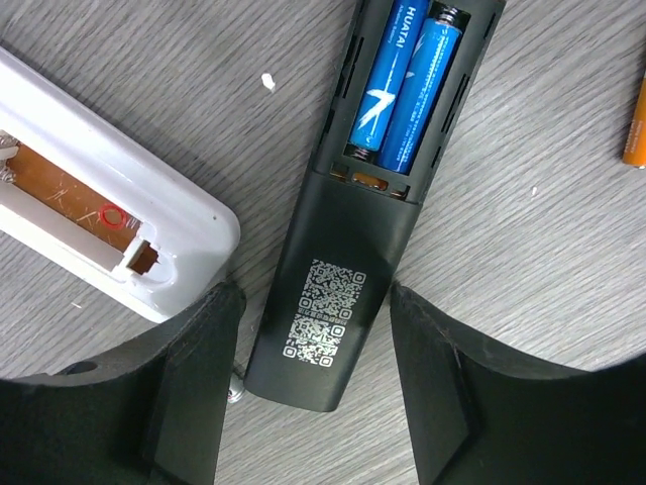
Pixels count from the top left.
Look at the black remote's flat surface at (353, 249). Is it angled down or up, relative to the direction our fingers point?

up

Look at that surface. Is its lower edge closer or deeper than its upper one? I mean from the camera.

deeper

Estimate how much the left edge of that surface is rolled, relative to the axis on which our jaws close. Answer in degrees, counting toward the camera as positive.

0

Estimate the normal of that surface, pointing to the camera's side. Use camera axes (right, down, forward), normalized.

(0.00, 0.35, -0.94)

